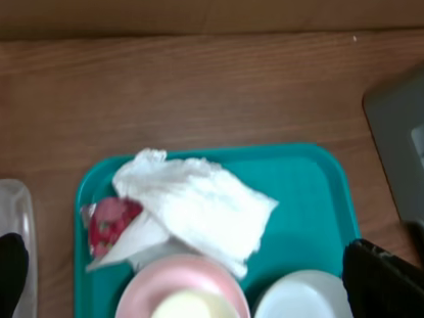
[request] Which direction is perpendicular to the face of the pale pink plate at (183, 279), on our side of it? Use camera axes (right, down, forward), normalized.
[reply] [0.13, -0.12, -0.98]
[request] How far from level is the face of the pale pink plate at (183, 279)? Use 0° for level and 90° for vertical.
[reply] 8°
